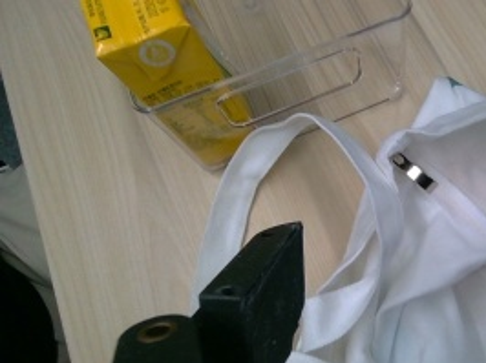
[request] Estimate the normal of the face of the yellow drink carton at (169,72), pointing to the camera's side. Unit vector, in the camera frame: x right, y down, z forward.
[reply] [0.30, 0.79, -0.53]
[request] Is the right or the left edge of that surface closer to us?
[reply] The left edge.
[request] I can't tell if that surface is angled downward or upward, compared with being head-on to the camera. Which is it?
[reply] Downward.
